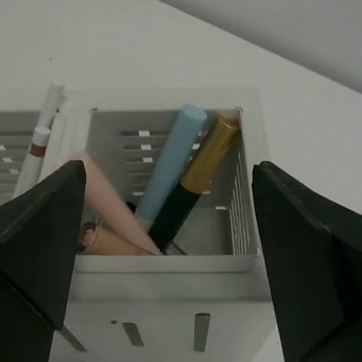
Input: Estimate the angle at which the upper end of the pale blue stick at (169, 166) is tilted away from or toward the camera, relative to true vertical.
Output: Away from the camera by 27 degrees.
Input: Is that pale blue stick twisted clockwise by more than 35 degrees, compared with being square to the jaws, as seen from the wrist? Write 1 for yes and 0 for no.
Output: 0
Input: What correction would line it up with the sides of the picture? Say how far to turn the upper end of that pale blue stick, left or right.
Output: Turn it left by 26 degrees.
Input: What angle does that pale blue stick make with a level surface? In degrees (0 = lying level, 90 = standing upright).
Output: 53 degrees.
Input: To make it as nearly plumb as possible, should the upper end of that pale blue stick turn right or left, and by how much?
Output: Turn it left by 29 degrees.
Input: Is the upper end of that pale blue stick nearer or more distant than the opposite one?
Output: Nearer.
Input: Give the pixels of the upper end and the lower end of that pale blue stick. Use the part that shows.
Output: (198, 107) and (140, 227)
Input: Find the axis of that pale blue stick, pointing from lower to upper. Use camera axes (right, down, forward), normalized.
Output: (0.40, -0.80, -0.45)
